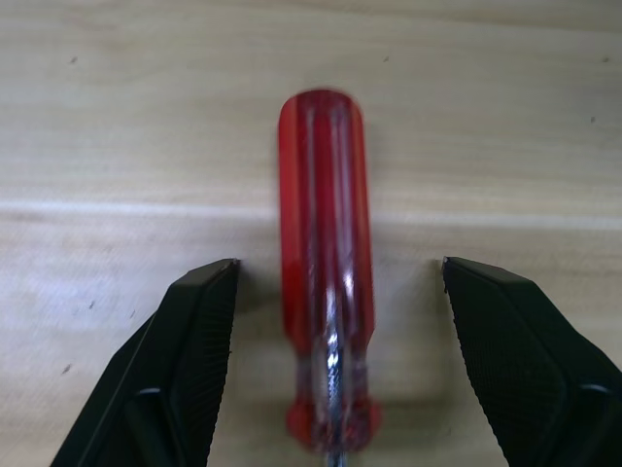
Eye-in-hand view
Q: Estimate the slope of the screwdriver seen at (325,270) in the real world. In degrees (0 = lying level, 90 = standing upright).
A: 3°
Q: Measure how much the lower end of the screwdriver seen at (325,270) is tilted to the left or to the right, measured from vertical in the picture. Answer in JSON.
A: {"direction": "right", "degrees": 2}
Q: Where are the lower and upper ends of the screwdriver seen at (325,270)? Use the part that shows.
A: (334,466) and (318,89)
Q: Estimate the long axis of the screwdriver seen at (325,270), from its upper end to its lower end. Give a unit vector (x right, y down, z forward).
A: x=0.04, y=0.99, z=-0.15
